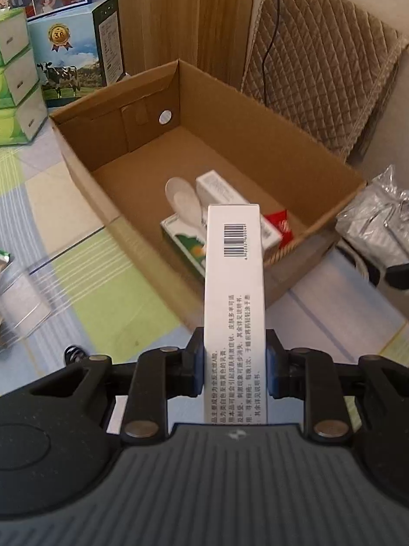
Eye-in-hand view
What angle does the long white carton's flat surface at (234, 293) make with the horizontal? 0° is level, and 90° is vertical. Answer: 7 degrees
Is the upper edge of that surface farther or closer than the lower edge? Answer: farther
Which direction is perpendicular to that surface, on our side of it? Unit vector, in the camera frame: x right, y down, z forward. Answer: (-0.07, -0.37, -0.93)
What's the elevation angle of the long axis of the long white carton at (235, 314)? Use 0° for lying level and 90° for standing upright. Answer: 6 degrees
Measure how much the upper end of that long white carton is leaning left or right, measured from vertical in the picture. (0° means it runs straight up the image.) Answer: 0 degrees
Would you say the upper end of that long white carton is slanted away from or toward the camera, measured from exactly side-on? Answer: away from the camera
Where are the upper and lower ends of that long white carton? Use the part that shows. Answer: (236, 204) and (235, 424)
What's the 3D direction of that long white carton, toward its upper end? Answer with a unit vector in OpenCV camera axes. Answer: (0.04, -0.93, 0.36)
